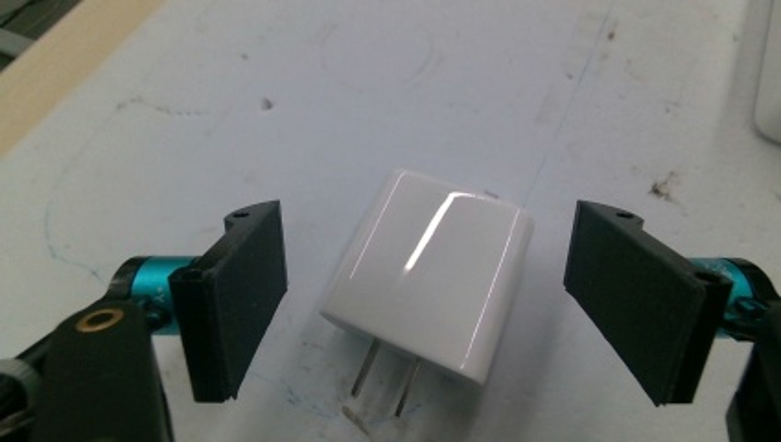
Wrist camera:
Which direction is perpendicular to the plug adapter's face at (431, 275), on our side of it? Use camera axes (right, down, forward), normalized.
[-0.10, -0.38, -0.92]
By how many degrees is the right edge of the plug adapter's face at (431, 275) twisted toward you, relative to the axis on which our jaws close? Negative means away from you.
5
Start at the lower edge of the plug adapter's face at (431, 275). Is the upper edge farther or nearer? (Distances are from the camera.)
Farther.
